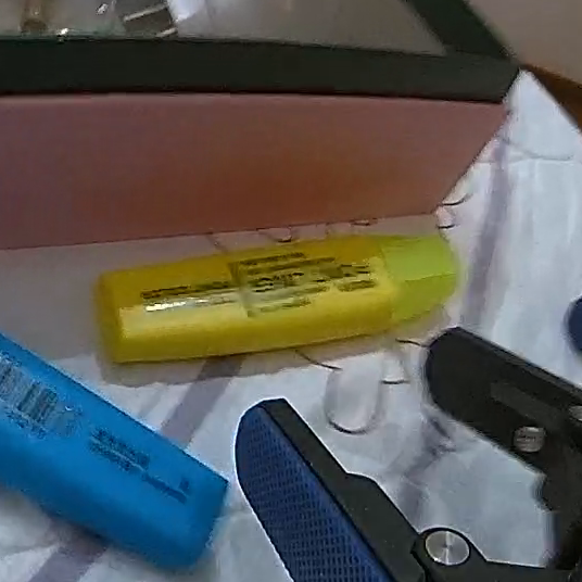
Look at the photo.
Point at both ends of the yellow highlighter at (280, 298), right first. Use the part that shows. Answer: (457, 264) and (98, 325)
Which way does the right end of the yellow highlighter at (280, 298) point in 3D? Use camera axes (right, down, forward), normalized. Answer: [0.84, -0.13, 0.53]
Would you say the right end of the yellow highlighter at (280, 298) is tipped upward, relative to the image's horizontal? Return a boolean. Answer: true
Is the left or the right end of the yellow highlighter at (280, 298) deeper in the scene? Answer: right
